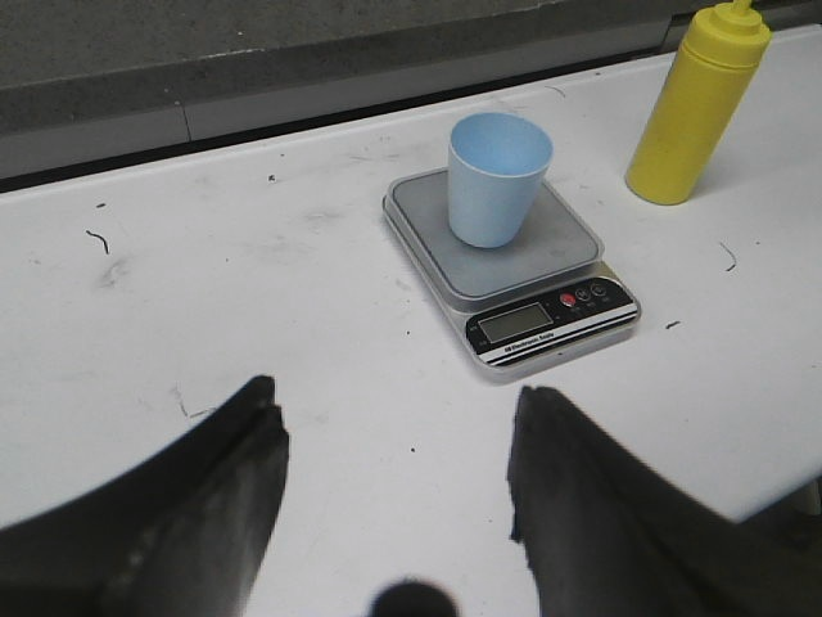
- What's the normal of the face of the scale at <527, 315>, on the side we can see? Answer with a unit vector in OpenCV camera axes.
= (0.13, -0.55, -0.82)
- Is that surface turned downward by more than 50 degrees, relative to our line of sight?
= nope
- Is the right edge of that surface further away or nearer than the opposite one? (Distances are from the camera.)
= further away
